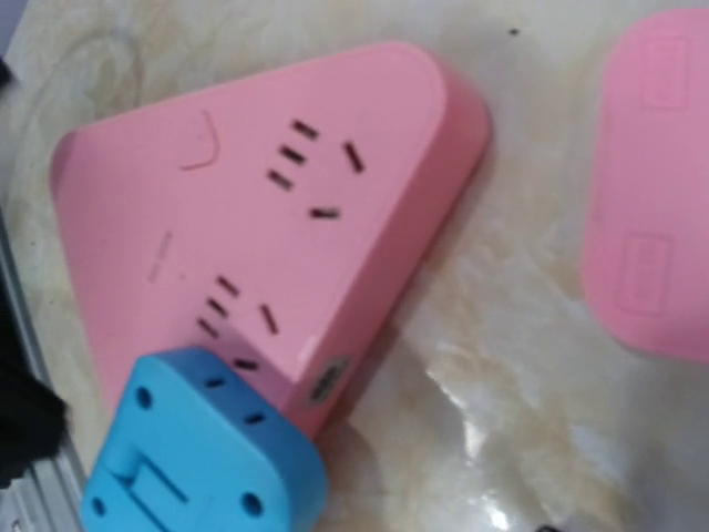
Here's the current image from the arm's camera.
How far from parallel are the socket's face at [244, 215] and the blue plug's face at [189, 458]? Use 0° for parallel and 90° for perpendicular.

2°.

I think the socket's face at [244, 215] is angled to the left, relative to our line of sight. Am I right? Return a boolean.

True

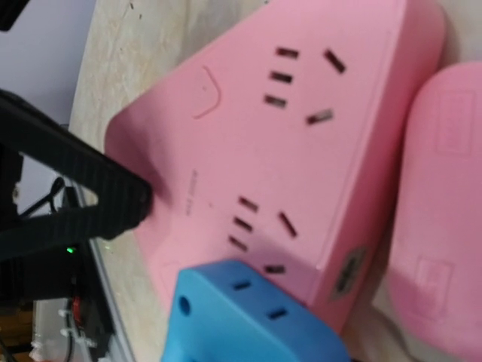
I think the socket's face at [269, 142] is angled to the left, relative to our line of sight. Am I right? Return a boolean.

True

